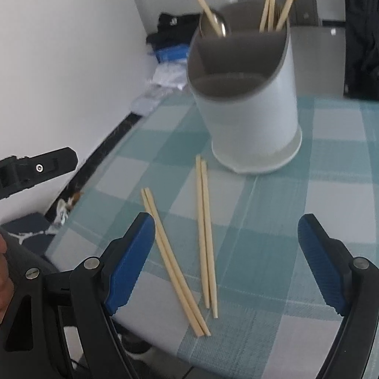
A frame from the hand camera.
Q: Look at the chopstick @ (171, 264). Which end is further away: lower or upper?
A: Upper.
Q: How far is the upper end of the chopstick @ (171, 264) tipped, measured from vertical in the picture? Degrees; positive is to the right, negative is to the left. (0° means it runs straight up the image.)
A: -22
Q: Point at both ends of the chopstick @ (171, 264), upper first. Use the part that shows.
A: (145, 187) and (205, 337)
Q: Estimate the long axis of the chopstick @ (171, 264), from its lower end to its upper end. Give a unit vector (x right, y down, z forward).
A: x=-0.33, y=-0.64, z=0.69
